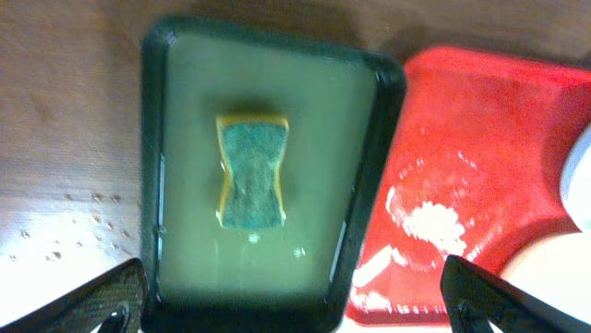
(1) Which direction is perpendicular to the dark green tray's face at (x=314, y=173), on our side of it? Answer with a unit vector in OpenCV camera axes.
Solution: x=0.16, y=0.32, z=-0.93
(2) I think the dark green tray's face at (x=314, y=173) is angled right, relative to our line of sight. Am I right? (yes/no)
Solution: Yes
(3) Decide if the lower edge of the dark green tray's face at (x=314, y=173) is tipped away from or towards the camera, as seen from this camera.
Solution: Away
